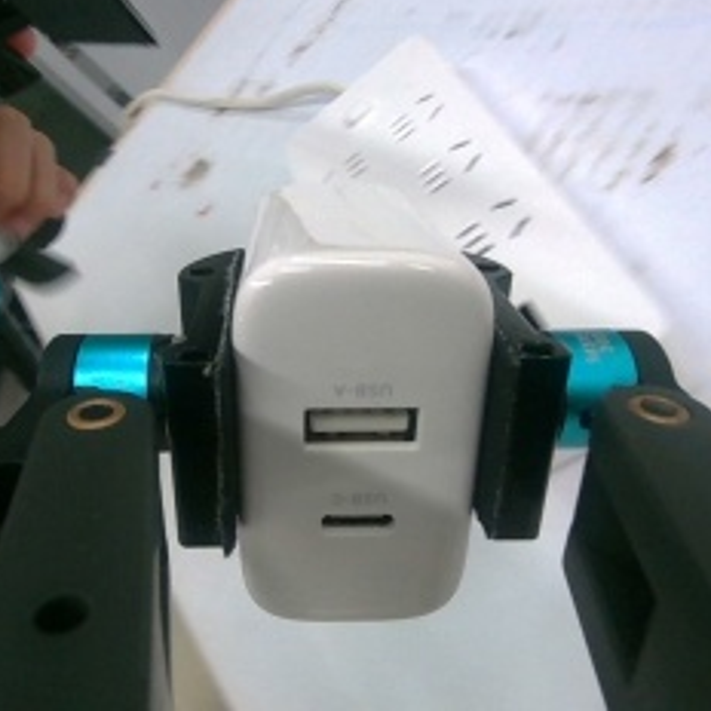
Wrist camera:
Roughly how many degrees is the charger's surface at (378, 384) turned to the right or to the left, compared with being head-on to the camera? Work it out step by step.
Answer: Normal (right, down, forward): [0.08, 0.38, -0.92]
Result: 7 degrees to the right
